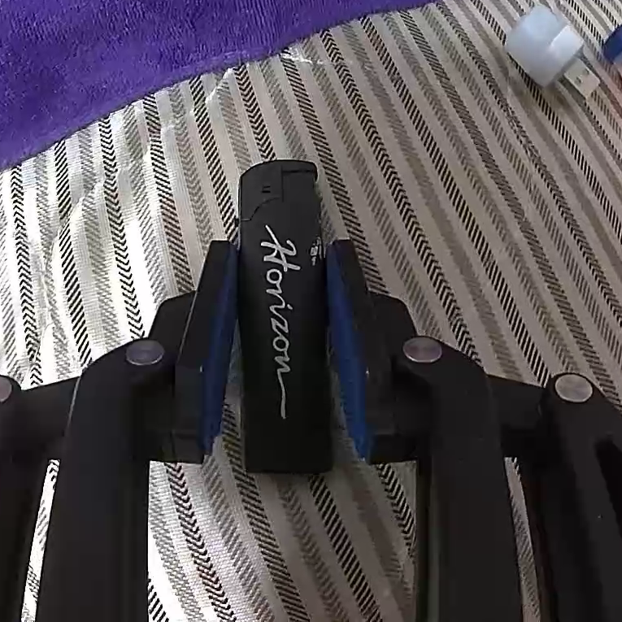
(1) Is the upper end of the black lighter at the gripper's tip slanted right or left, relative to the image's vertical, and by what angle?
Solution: left by 3 degrees
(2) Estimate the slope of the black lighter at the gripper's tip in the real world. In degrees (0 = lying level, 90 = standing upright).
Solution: 3 degrees
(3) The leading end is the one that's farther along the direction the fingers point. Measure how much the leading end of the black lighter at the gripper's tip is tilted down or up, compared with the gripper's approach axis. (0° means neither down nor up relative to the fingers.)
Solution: up by 45 degrees
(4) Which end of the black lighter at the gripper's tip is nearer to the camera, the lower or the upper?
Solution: lower
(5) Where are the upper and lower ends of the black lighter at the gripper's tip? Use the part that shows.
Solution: (274, 160) and (292, 476)
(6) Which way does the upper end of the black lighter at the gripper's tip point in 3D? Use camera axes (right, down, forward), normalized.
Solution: x=-0.07, y=-0.99, z=0.14
